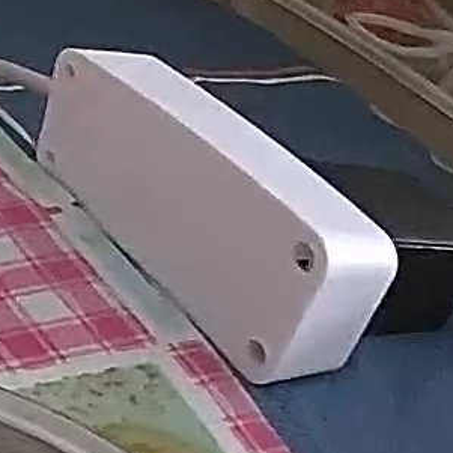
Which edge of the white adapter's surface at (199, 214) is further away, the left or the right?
The left edge
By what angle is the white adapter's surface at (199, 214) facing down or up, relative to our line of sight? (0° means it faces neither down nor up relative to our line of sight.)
Down by 3 degrees
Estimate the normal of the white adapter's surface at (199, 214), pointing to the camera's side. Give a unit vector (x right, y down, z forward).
x=-0.72, y=0.04, z=-0.70
